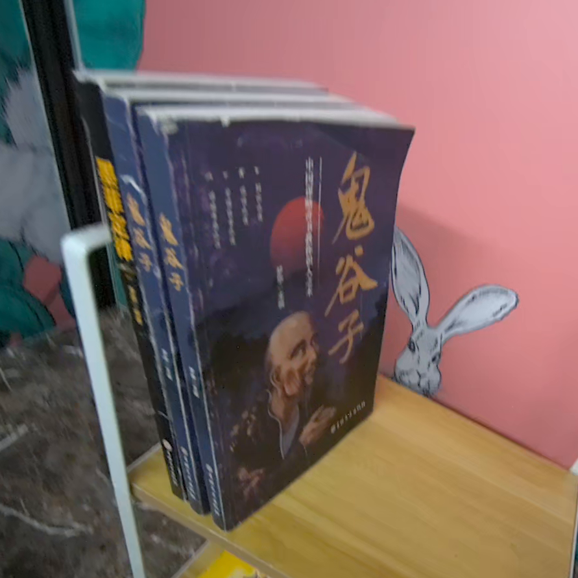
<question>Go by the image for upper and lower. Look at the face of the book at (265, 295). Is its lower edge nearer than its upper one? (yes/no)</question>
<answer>No.</answer>
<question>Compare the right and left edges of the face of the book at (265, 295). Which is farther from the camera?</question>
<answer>The right edge.</answer>
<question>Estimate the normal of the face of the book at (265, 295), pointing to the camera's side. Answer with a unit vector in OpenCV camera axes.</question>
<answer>x=0.70, y=0.29, z=-0.66</answer>
